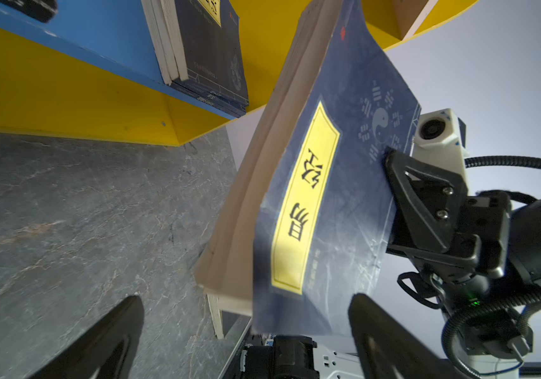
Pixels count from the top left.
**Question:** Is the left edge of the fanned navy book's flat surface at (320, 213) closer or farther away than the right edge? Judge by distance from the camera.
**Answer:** closer

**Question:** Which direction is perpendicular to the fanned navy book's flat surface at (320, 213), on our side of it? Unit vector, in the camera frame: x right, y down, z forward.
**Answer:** (0.70, -0.04, -0.72)

